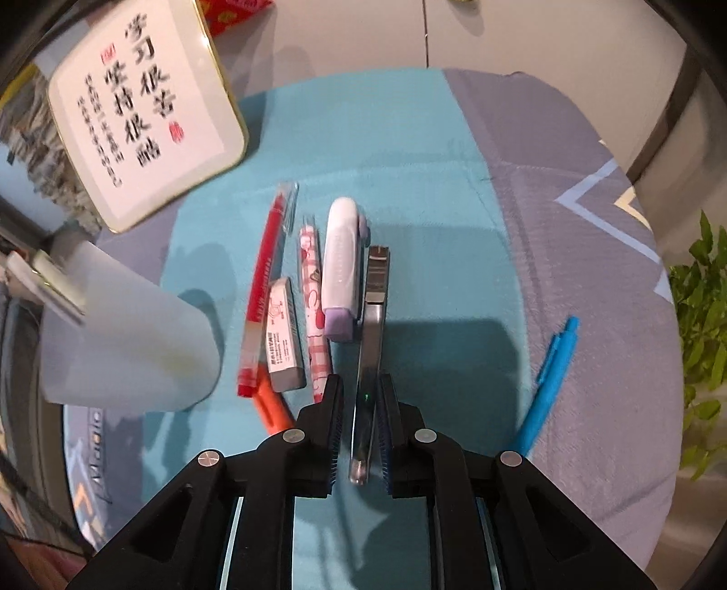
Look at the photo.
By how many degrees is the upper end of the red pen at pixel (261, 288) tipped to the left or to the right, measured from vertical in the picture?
Right by 12°.
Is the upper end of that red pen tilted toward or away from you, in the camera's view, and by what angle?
Away by 29°.
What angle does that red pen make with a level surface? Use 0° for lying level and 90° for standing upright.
5°.
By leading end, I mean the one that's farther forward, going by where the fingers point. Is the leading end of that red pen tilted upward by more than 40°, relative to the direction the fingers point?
Yes.
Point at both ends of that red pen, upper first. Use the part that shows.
(289, 181) and (243, 396)
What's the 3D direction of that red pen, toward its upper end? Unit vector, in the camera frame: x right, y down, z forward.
(0.04, -0.90, 0.44)
